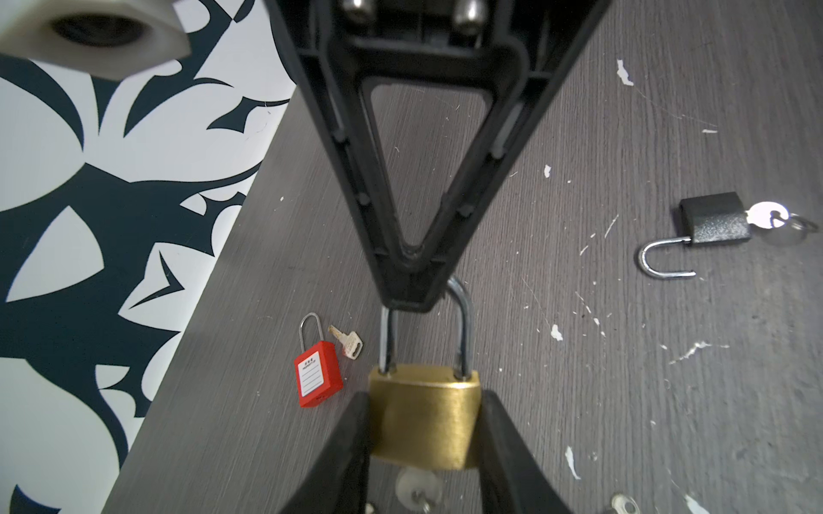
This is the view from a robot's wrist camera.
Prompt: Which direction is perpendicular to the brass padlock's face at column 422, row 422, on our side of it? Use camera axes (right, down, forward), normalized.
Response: (-0.12, 0.10, -0.99)

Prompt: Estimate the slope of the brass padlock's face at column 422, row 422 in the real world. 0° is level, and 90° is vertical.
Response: 35 degrees

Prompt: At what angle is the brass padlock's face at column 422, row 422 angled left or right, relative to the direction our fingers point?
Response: Left by 6 degrees

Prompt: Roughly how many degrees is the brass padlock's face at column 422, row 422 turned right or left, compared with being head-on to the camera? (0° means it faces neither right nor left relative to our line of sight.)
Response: Left by 6 degrees

